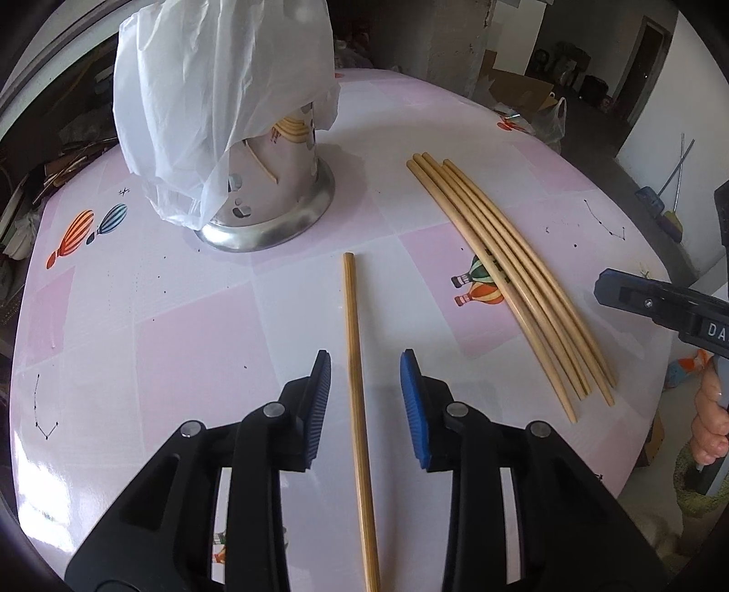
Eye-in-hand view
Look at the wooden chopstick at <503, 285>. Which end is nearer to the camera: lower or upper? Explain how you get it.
Ends: upper <409, 160>; lower <574, 423>
Axis, lower to upper (right, down, forward): (-0.38, -0.83, 0.41)
Result: The lower end
